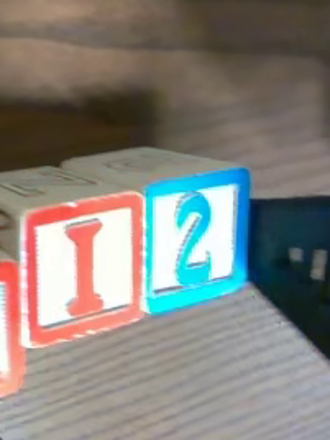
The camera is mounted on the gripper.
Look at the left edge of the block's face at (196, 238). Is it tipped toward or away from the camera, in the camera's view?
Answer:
toward the camera
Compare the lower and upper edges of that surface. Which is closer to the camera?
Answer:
the upper edge
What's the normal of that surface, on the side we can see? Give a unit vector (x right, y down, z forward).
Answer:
[0.71, 0.20, -0.67]
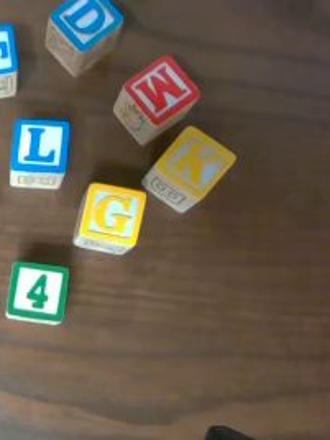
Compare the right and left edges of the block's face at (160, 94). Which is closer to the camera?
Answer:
the left edge
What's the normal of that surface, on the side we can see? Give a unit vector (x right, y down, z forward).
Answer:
[0.26, -0.20, -0.94]
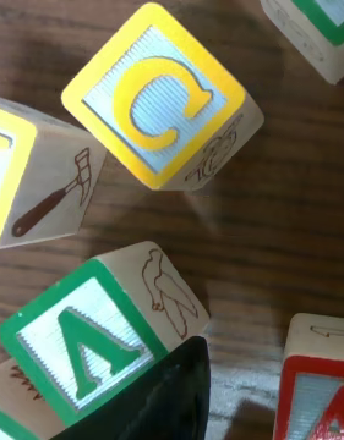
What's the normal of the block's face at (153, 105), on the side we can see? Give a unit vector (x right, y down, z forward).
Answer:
[-0.34, 0.08, -0.94]
